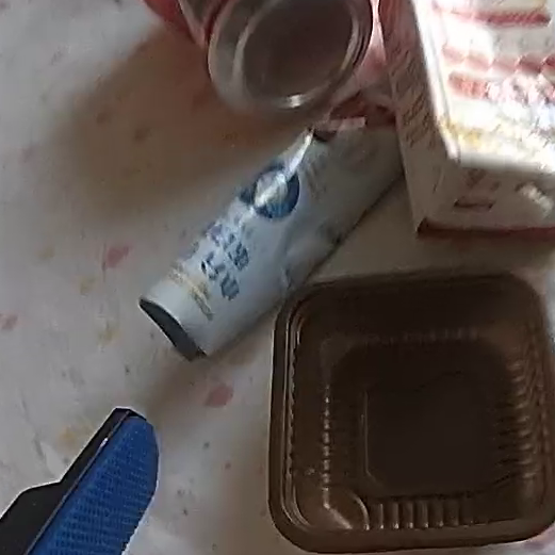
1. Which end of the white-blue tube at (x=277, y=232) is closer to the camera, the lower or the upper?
The lower end.
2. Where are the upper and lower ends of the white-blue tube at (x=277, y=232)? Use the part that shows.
(x=385, y=121) and (x=172, y=346)
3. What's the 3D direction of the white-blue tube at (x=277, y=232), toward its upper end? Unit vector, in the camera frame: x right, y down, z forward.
(0.62, -0.68, 0.39)
